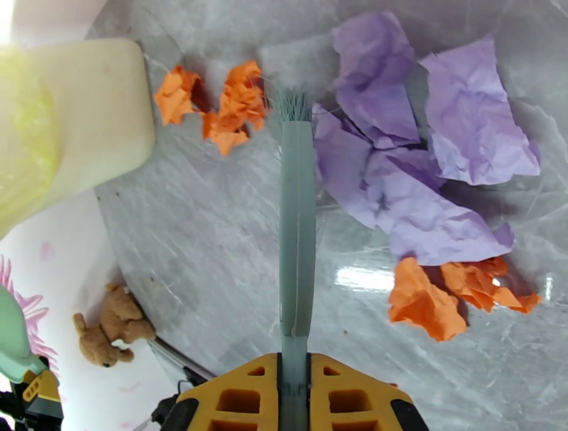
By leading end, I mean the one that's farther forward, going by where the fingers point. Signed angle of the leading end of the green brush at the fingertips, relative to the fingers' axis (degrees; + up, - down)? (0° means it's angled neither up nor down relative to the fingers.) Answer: 58
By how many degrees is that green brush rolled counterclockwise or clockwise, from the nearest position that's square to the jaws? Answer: clockwise by 2°
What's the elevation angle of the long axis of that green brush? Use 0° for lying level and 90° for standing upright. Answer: 25°
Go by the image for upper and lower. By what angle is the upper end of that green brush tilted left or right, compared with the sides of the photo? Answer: right by 1°
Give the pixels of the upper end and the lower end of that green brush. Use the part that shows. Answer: 300,88 and 292,430
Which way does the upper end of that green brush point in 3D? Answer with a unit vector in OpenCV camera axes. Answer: x=0.02, y=-1.00, z=0.09
